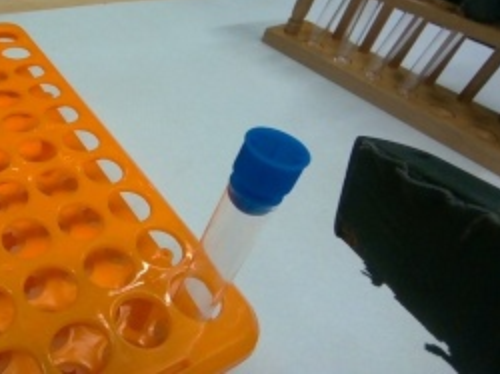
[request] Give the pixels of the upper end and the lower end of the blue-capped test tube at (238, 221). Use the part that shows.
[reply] (286, 133) and (190, 308)
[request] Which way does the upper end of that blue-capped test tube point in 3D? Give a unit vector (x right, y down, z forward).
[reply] x=0.35, y=-0.69, z=-0.64
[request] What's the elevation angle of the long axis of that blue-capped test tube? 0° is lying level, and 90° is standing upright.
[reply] 89°.
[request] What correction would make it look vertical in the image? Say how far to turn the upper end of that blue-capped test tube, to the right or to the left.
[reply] Turn it left by 29°.
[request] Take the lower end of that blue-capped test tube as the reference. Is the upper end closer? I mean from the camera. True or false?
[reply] True.
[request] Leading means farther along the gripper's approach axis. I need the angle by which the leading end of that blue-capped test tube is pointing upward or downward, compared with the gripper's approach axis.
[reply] Down by 67°.
